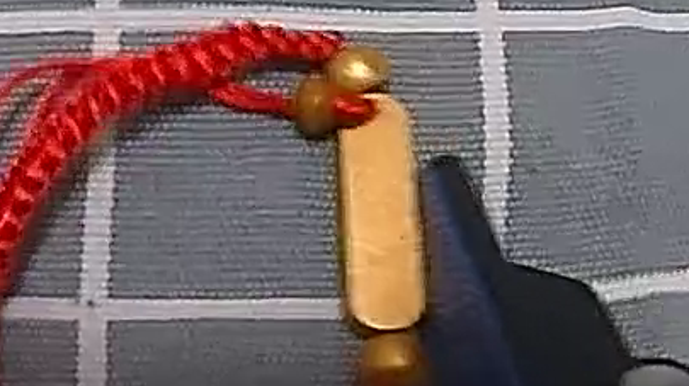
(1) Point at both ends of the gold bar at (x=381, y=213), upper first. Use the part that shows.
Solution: (x=376, y=94) and (x=385, y=332)
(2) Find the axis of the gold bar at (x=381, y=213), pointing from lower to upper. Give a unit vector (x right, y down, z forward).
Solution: [-0.03, -0.95, 0.32]
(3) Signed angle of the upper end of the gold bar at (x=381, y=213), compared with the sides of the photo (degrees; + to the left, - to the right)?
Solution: 2
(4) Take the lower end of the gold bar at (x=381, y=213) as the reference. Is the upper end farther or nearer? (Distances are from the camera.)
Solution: farther
